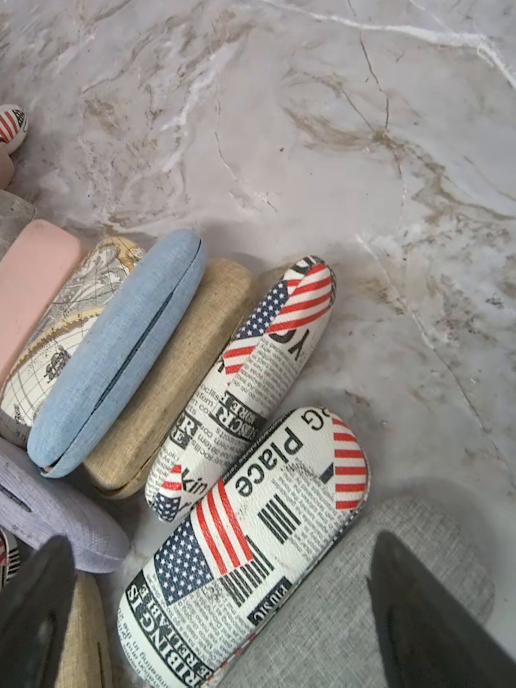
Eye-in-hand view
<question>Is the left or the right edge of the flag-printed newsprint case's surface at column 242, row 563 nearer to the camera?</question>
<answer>right</answer>
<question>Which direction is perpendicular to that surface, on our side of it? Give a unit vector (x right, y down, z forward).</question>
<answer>(-0.10, -0.16, -0.98)</answer>
